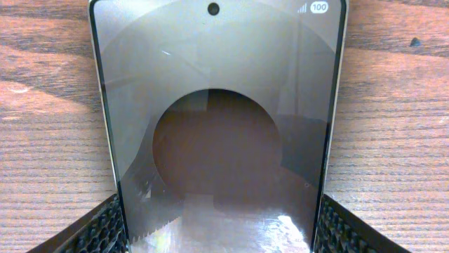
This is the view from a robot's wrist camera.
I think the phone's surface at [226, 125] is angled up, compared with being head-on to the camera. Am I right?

no

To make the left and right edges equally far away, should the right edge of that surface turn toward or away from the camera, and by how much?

turn it 1 degree away from the camera

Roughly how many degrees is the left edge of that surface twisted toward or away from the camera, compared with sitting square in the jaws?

1 degree away

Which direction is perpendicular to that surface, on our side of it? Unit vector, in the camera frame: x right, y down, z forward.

(-0.03, 0.29, -0.96)

